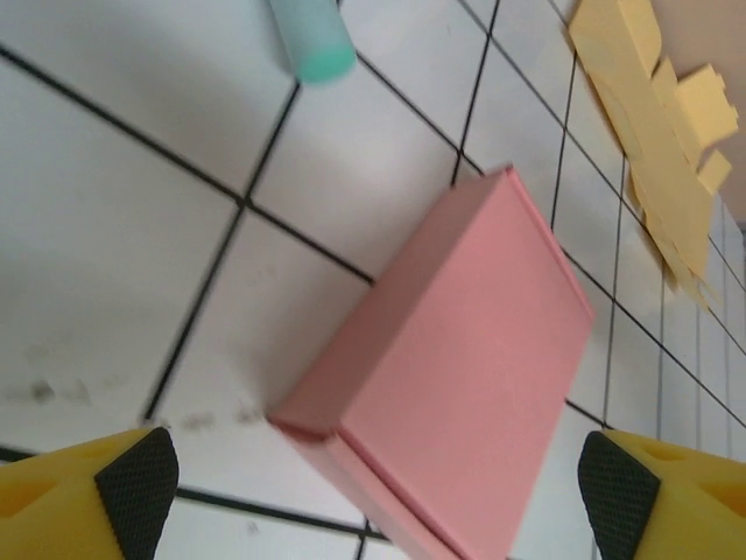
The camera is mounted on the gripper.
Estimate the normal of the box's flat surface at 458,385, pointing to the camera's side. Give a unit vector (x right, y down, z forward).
(0.62, -0.14, -0.77)
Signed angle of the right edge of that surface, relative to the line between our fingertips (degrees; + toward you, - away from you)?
-38
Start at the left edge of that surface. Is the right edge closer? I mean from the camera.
no
